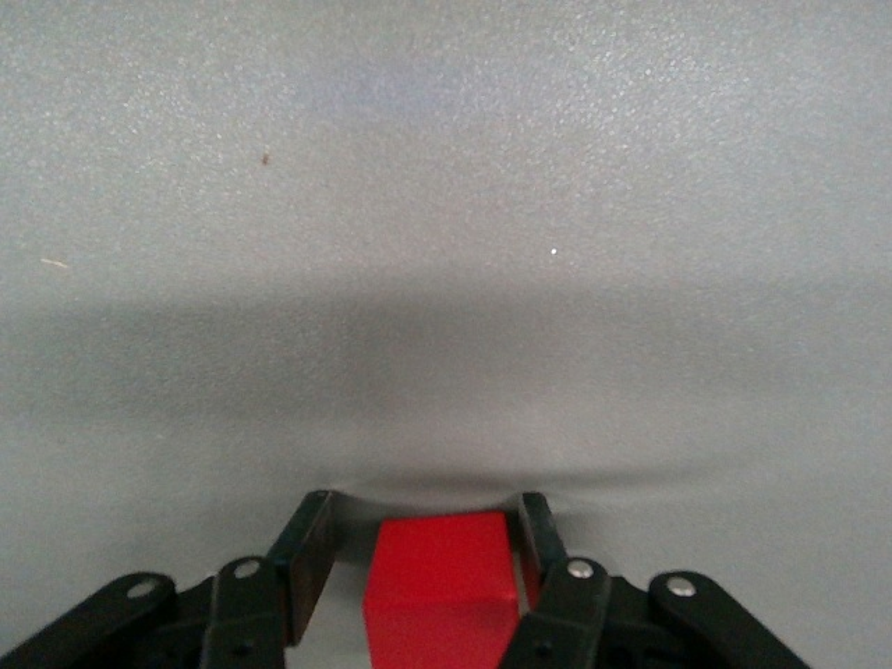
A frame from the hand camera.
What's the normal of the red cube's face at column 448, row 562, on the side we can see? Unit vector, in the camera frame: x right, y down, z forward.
(-0.07, -0.94, -0.32)
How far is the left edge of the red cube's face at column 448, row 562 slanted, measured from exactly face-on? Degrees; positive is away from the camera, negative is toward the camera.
6
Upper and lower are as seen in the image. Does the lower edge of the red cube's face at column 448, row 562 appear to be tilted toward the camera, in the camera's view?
yep
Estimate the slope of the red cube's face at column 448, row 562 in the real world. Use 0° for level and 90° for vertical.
82 degrees
